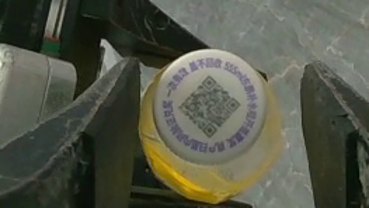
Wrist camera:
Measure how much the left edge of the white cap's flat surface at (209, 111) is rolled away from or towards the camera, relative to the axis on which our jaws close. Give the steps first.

Normal (right, down, forward): x=0.01, y=-0.05, z=-1.00
Line between the fingertips: x=1.00, y=0.00, z=-0.07
Result: towards by 5 degrees

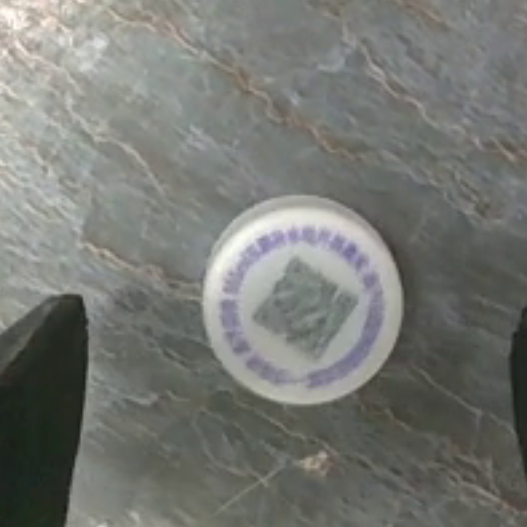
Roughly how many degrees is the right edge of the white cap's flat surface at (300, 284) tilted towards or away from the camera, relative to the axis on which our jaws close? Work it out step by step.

Normal (right, down, forward): x=-0.01, y=0.40, z=-0.92
Line between the fingertips: x=1.00, y=-0.01, z=-0.04
Result: away by 1 degree

